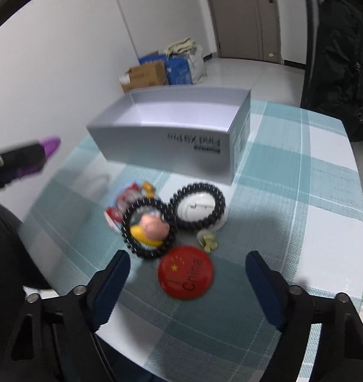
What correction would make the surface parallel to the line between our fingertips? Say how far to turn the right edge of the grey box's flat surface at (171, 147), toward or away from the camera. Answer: turn it away from the camera by 24°
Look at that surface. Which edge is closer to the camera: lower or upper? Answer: upper
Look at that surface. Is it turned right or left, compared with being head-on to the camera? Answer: left
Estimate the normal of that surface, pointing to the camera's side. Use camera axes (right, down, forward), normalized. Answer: (-0.43, 0.76, -0.49)
